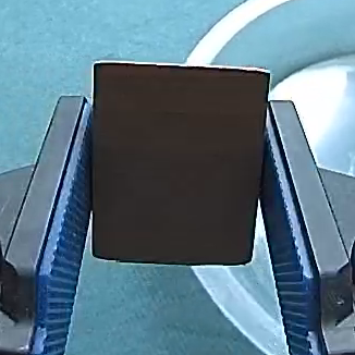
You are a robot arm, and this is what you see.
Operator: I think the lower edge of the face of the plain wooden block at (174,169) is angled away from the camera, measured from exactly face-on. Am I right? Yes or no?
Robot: Yes.
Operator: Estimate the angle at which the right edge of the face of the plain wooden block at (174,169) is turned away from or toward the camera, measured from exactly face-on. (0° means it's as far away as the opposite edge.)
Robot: 2° toward the camera.
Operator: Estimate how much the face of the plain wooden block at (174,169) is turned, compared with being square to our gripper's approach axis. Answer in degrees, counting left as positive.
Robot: 3
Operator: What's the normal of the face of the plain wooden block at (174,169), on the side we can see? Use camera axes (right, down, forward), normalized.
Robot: [-0.03, 0.42, -0.91]
